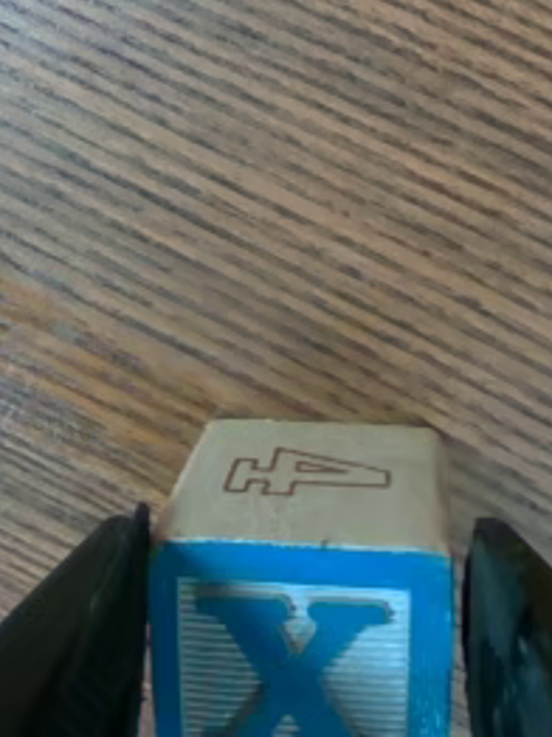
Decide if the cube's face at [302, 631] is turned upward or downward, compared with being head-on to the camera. Downward
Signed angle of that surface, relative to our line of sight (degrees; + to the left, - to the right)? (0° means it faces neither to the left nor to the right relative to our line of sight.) 5
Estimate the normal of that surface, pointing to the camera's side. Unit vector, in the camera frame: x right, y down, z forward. (-0.11, 0.28, -0.95)
